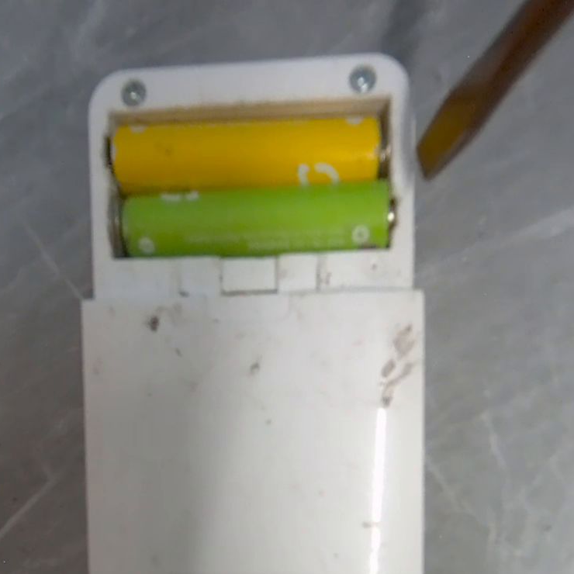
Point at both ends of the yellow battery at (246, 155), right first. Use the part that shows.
(381, 150) and (111, 160)
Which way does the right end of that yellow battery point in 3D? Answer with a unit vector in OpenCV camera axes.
(1.00, -0.01, -0.03)
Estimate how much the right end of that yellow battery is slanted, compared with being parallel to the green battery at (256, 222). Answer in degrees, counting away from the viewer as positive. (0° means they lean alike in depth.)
2
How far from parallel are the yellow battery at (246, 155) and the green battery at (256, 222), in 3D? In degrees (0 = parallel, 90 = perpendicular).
3 degrees
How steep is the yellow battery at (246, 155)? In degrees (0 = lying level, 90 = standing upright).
10 degrees
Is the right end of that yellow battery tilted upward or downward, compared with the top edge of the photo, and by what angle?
2 degrees upward
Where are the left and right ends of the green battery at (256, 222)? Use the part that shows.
(120, 230) and (392, 214)
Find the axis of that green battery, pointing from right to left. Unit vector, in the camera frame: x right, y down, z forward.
(-1.00, 0.03, 0.06)
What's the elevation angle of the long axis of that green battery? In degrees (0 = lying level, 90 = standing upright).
8 degrees
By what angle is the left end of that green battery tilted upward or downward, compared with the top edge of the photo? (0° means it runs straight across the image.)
3 degrees downward
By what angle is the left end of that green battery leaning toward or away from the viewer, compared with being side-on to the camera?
7 degrees away from the viewer
